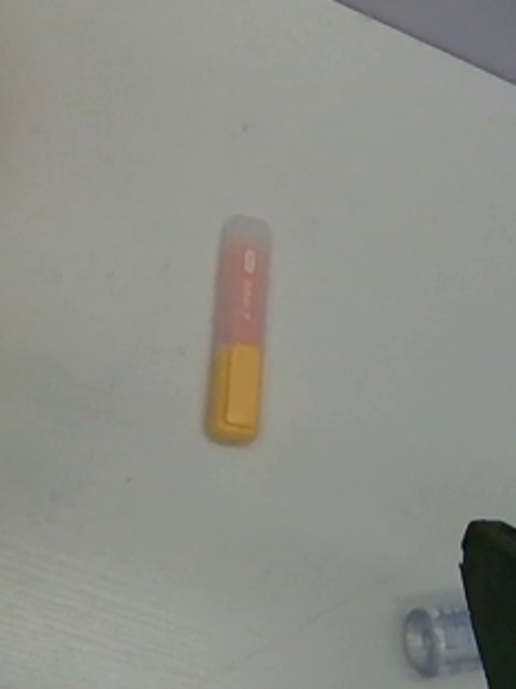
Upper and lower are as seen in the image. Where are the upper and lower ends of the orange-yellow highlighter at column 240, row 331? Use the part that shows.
column 249, row 217 and column 230, row 443

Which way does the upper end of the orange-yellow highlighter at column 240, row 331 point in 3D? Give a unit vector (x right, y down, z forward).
x=0.06, y=-0.88, z=0.48

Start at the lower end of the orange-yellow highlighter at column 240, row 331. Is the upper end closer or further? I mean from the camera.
Further.

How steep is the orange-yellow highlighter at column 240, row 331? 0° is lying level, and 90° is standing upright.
4 degrees.

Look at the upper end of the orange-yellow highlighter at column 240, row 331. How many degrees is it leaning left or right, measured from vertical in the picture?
Right by 5 degrees.

